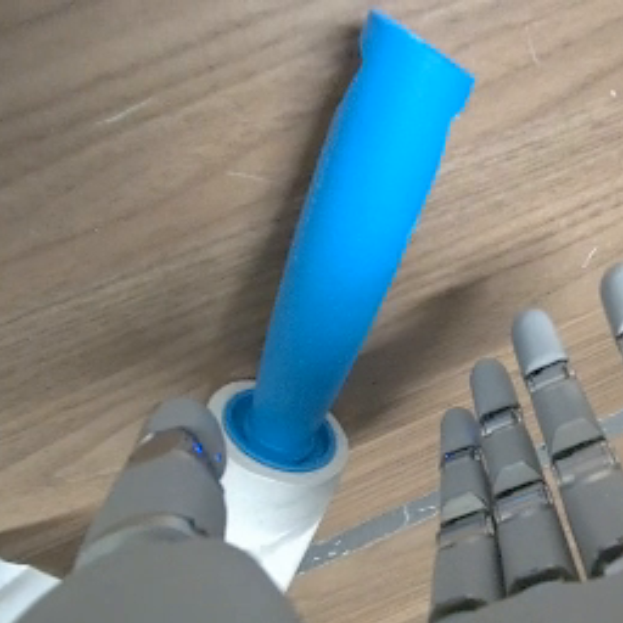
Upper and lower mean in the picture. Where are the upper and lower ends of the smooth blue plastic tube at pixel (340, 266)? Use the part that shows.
(421, 39) and (269, 463)
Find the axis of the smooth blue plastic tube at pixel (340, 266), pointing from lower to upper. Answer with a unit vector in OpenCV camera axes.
[0.34, -0.84, -0.42]
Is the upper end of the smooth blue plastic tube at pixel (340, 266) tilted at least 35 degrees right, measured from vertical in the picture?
no
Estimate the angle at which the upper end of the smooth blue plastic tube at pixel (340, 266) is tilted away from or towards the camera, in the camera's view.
towards by 23 degrees
